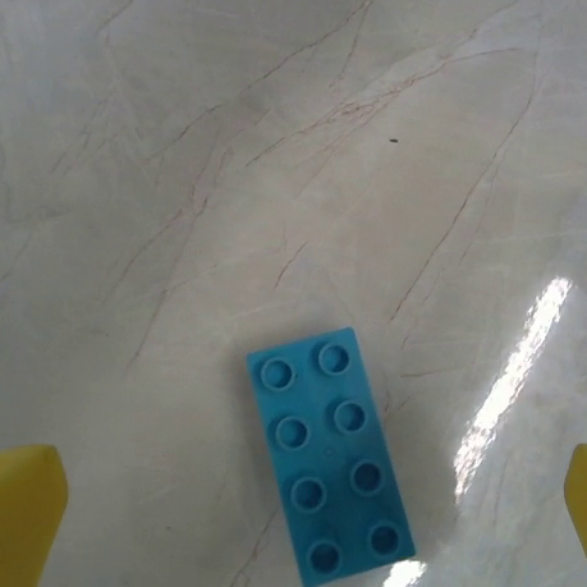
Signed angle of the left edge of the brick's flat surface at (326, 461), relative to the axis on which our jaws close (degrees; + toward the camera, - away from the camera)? 0
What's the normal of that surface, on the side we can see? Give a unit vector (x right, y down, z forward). (-0.03, -0.18, -0.98)
